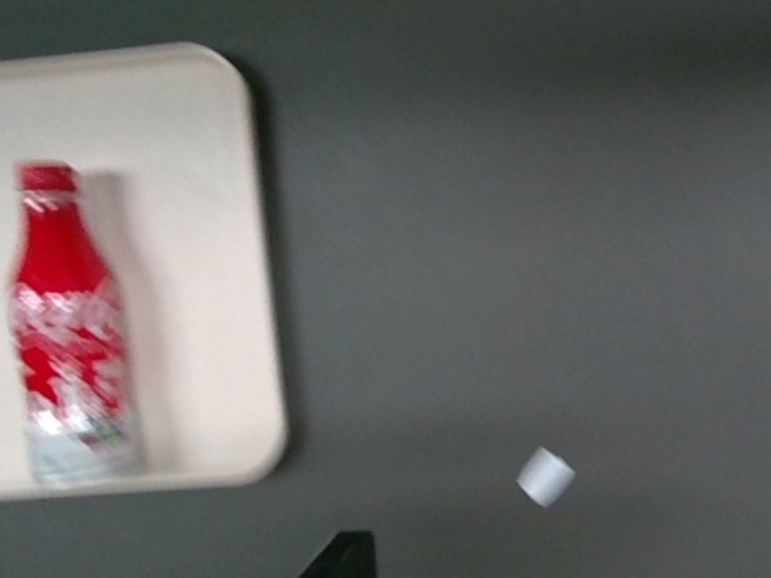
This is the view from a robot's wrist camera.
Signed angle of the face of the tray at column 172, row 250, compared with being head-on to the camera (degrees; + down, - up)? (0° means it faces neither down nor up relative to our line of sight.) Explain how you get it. Normal (right, down, forward): (-0.37, 0.04, -0.93)
Result: 0
